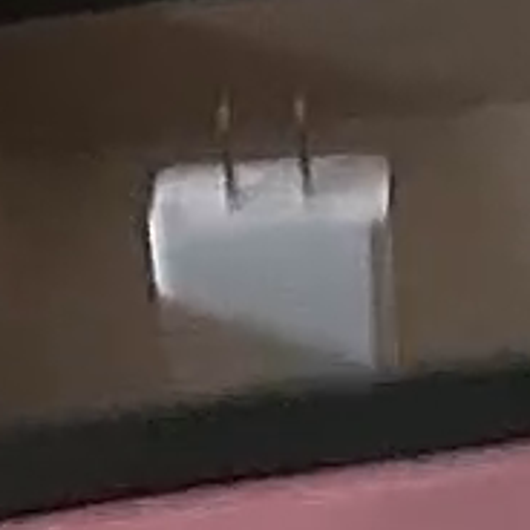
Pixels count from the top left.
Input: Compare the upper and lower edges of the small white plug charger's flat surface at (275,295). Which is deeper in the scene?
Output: the lower edge
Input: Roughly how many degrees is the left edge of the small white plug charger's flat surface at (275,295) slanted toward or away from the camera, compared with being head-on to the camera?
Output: away from the camera by 4 degrees
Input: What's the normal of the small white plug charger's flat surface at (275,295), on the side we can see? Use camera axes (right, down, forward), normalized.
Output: x=-0.07, y=0.36, z=-0.93
